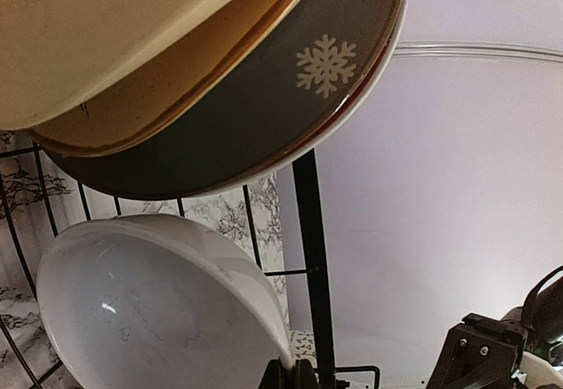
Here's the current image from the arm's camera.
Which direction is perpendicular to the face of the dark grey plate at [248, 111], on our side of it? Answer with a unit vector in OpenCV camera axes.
(-0.09, 0.31, -0.95)
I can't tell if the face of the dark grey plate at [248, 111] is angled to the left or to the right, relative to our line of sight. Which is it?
to the left
